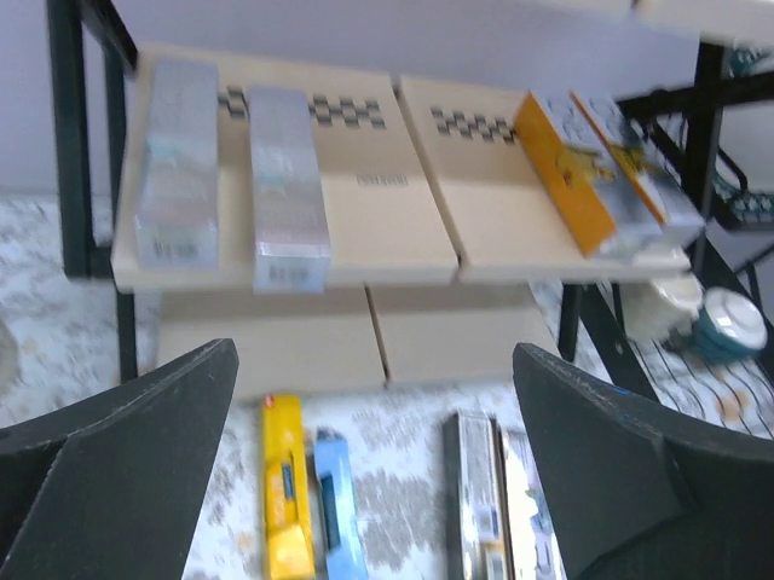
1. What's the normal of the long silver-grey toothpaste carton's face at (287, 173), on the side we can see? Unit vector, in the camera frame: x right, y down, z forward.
x=0.24, y=-0.61, z=-0.76
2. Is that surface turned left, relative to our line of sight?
No.
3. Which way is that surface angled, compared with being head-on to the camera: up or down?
Up.
